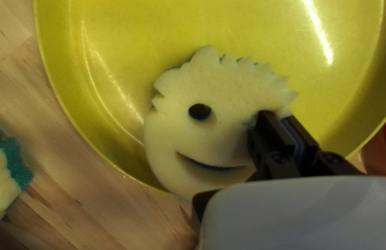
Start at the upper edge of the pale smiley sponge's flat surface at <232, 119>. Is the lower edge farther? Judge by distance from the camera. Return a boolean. True
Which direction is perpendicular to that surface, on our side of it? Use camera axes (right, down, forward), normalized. (-0.05, 0.31, -0.95)
